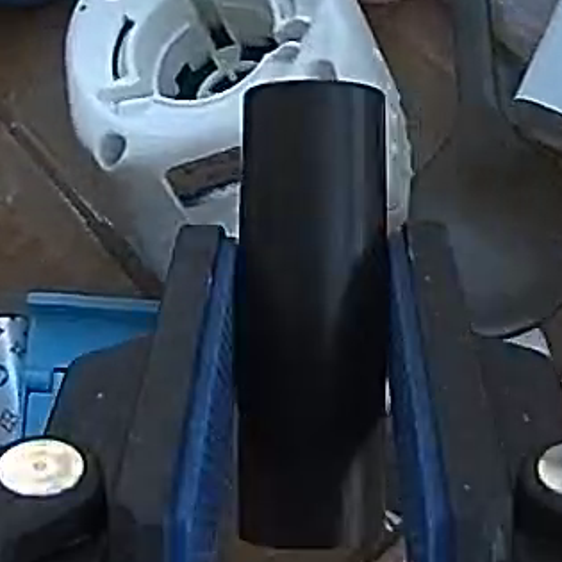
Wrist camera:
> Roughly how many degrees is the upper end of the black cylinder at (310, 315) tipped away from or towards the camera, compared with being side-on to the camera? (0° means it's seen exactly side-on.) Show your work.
Ends: upper (313, 80); lower (307, 549)
Axis, lower to upper (right, down, forward): [0.02, -1.00, 0.07]
Result: 2 deg away.
